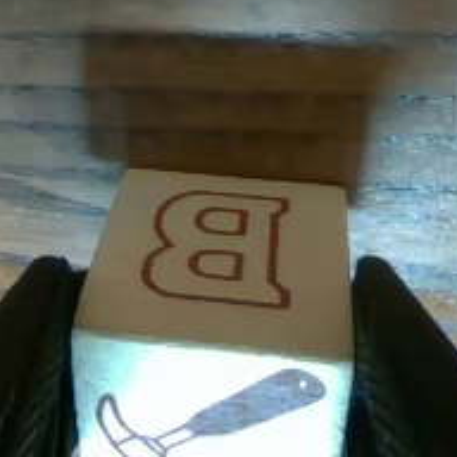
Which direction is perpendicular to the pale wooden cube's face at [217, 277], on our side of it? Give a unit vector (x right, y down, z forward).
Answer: (0.07, -0.79, -0.61)
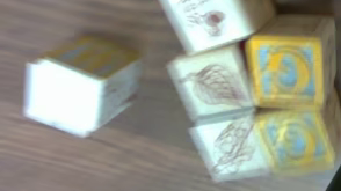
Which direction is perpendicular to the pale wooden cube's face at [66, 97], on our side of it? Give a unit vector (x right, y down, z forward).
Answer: (-0.49, 0.44, -0.75)
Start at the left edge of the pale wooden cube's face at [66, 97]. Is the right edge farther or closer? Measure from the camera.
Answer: Closer.
